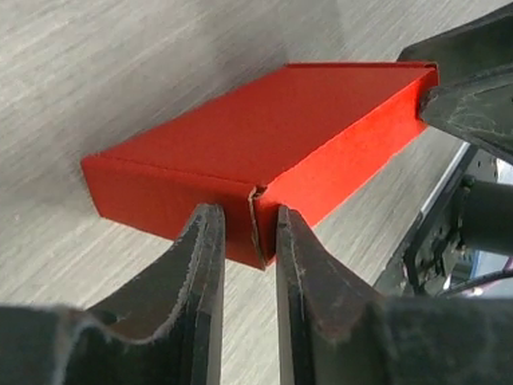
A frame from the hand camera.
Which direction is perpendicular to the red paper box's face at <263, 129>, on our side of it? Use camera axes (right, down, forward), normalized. x=-0.17, y=-0.89, z=-0.43
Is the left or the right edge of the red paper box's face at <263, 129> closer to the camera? Right.
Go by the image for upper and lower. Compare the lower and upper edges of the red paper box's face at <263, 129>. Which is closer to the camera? Lower.
